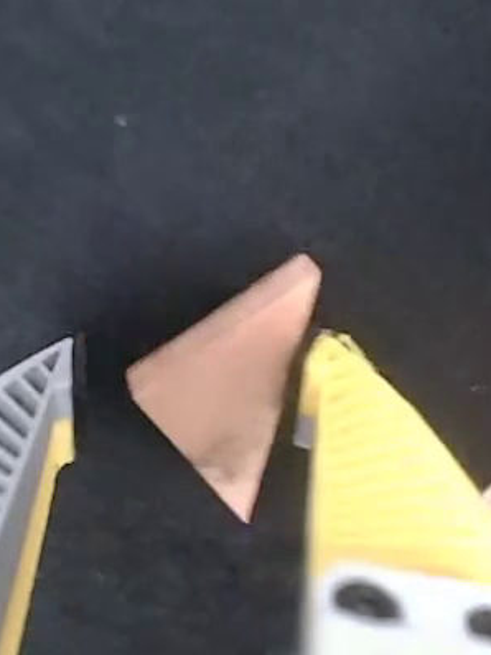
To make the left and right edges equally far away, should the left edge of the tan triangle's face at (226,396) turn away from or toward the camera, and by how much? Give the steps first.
Normal (right, down, forward): [0.25, 0.51, -0.82]
Result: Turn it away from the camera by 16 degrees.
